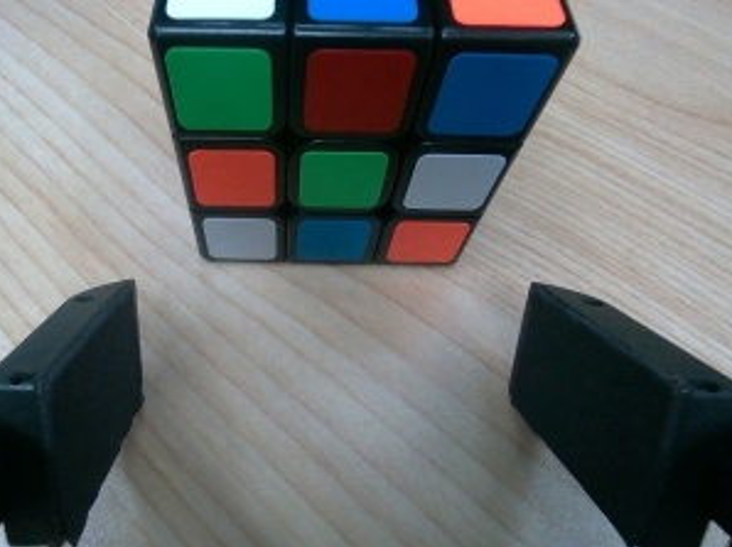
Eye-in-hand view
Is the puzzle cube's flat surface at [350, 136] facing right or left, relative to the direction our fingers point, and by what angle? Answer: 1 degree left.
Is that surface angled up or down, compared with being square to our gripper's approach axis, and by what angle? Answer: 43 degrees down.
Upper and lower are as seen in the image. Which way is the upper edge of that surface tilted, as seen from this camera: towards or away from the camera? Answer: Towards.
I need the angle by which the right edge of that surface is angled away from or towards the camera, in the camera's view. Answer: 5 degrees away.
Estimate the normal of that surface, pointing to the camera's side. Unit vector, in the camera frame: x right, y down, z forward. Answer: [0.07, 0.85, -0.52]
